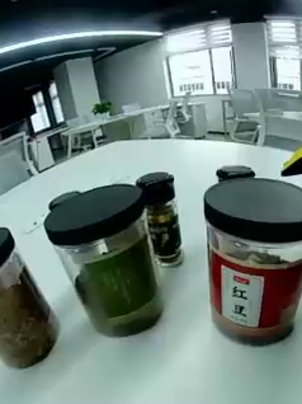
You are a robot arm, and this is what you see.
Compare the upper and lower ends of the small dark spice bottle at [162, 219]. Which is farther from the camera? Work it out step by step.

Ends: upper [155, 172]; lower [169, 266]
Axis, lower to upper (right, down, forward): x=-0.16, y=-0.92, z=-0.35
Result: The lower end.

